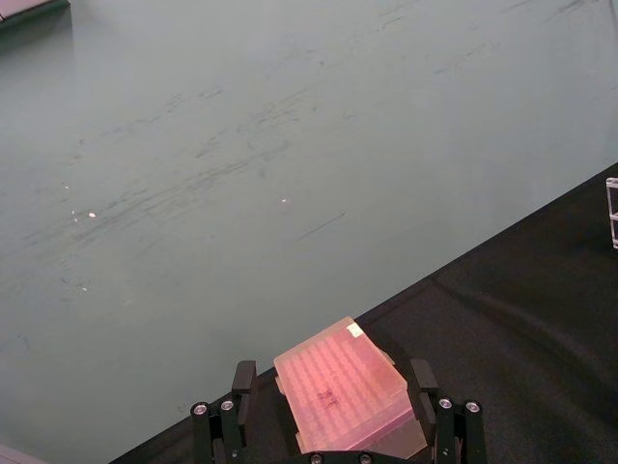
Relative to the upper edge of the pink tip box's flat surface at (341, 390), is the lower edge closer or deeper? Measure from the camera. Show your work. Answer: Normal (right, down, forward): [-0.35, -0.86, -0.37]
Result: Closer.
